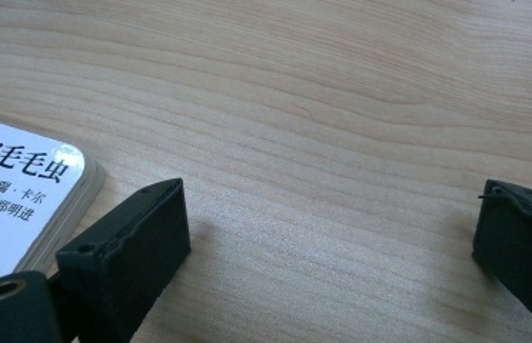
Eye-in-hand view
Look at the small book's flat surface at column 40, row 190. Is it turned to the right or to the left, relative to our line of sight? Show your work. Normal (right, down, forward): (-0.08, -0.45, -0.89)
Result: To the left
